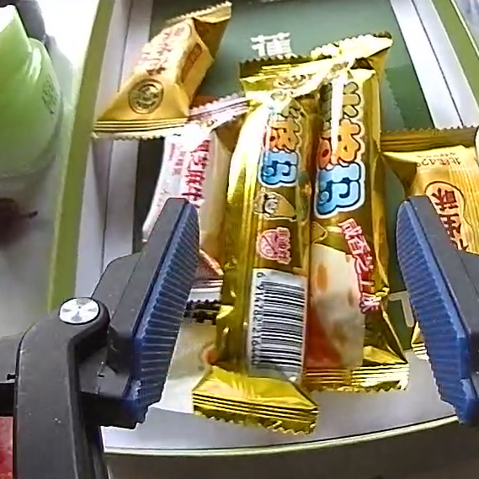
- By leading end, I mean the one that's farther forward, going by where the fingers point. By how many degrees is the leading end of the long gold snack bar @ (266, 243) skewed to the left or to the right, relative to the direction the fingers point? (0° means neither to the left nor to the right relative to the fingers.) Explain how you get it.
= Ends: upper (284, 55); lower (250, 428)
Axis, lower to upper (right, down, forward): x=0.11, y=-0.93, z=0.36
Fingers: x=0.09, y=-0.54, z=0.83
Result: 4° to the right
